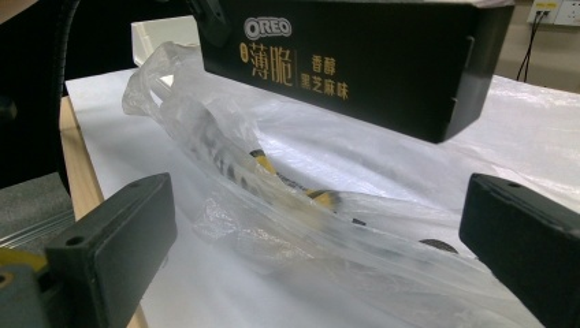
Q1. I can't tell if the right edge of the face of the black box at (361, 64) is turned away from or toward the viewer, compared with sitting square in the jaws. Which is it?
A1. Toward.

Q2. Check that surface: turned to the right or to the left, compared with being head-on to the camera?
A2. Left.

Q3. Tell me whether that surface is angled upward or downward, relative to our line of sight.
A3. Down.

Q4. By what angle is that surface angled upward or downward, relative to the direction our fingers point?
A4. 12° down.

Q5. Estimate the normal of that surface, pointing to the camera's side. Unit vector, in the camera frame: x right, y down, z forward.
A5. [-0.64, 0.38, -0.66]

